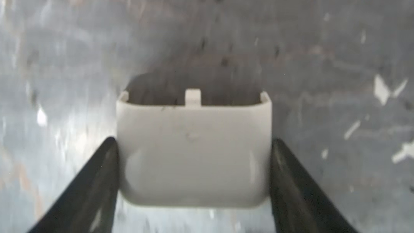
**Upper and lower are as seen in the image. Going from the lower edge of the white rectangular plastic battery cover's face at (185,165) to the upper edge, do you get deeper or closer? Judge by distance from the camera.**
Closer

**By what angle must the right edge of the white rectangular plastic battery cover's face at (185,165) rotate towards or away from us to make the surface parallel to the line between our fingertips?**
Turn it away from us by 1°

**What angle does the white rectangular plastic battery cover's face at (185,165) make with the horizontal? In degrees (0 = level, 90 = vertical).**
8°

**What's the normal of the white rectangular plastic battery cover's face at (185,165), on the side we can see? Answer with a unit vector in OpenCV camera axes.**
(0.03, 0.32, -0.95)

